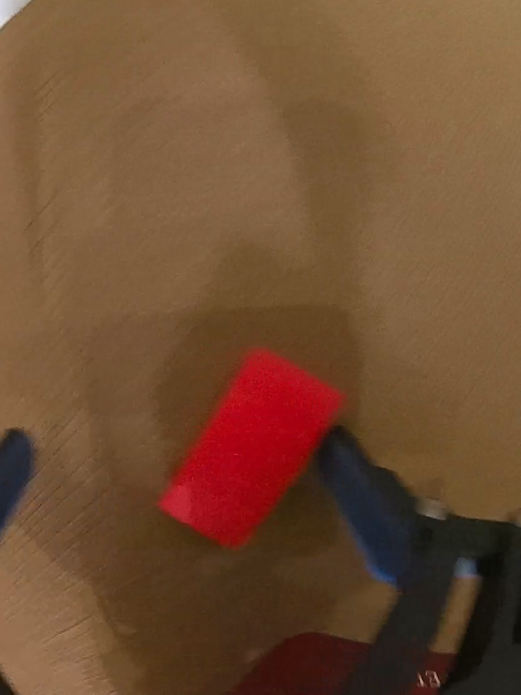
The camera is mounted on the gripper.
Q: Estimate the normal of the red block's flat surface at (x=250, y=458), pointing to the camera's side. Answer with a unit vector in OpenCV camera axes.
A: (-0.14, -0.08, -0.99)
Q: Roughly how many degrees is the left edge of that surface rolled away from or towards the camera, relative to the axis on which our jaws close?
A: 22° away
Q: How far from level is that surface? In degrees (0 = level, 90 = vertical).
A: 10°
